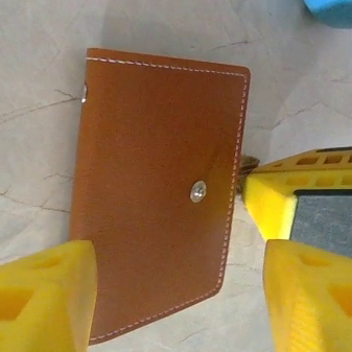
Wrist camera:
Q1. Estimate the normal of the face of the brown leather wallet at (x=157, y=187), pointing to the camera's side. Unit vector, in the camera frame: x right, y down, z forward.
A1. x=0.64, y=0.25, z=-0.73

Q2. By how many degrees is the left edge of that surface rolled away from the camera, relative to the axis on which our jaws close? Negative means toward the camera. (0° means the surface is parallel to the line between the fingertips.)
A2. -40

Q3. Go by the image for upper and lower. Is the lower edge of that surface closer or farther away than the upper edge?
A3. Farther away

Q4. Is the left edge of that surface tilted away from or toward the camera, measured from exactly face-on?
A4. Toward

